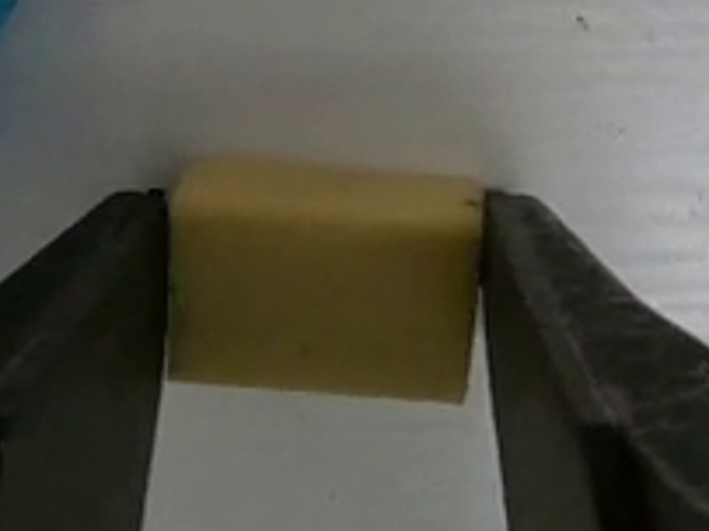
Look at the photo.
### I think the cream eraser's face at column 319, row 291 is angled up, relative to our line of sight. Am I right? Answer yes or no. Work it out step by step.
Normal (right, down, forward): x=-0.02, y=0.44, z=-0.90
Result: no

